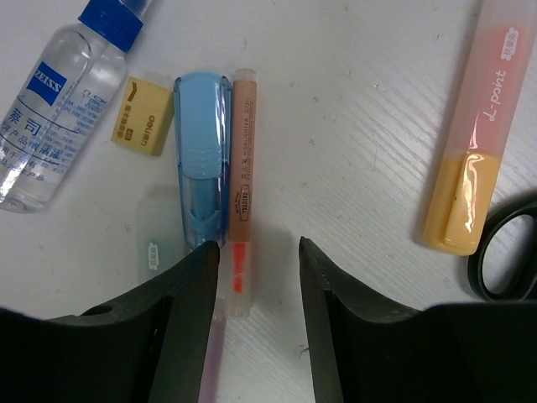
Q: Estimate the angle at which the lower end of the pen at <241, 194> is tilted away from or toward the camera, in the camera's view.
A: 5 degrees away.
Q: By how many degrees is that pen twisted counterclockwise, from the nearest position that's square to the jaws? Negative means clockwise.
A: -4
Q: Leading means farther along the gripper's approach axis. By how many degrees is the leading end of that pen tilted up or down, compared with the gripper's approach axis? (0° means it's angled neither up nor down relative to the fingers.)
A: 46 degrees up.
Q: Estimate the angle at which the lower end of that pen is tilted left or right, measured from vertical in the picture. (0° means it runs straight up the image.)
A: 2 degrees left.
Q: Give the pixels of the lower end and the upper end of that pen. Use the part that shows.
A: <238, 317> and <245, 69>
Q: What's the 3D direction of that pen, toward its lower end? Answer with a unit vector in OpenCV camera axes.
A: x=-0.04, y=0.99, z=0.09
